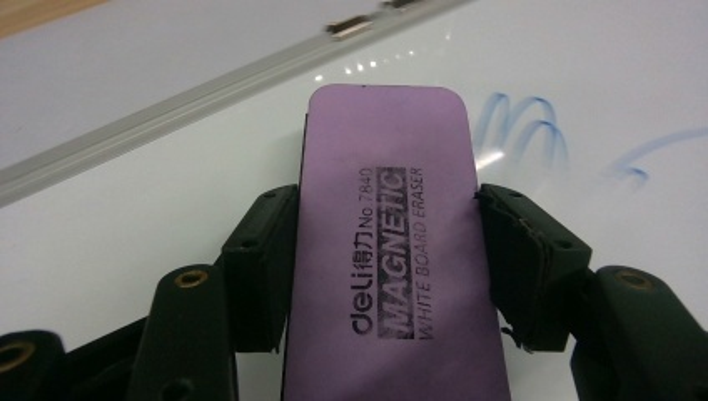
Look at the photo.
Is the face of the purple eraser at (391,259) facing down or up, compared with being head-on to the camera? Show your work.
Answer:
Normal (right, down, forward): (0.03, -0.42, -0.91)
Result: up
